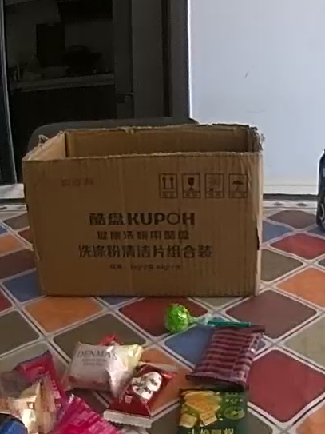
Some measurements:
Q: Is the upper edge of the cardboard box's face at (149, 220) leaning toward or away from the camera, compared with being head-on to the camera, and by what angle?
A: 23 degrees toward
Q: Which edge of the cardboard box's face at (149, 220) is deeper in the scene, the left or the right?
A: left
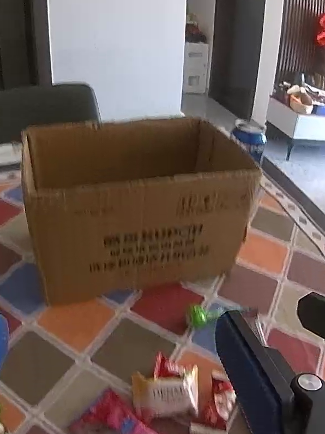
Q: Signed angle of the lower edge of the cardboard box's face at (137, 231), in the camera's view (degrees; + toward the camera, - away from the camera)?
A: -42
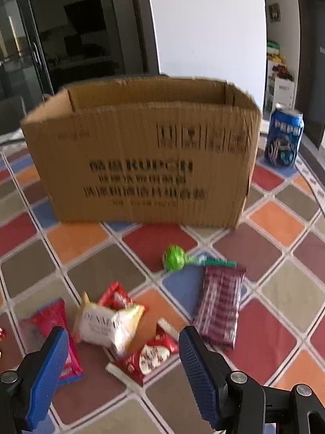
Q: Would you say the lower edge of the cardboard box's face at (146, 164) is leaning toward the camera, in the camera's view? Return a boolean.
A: false
